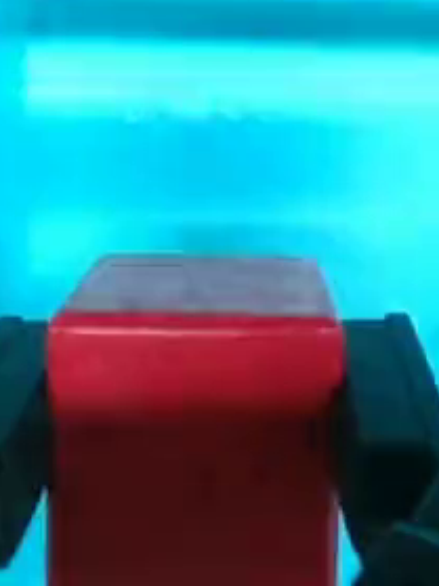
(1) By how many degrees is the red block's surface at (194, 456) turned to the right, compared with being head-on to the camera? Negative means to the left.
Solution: -3
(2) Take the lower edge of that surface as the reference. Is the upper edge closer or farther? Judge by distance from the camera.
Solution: Closer.
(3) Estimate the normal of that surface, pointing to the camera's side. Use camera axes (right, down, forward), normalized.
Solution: (-0.02, 0.36, -0.93)
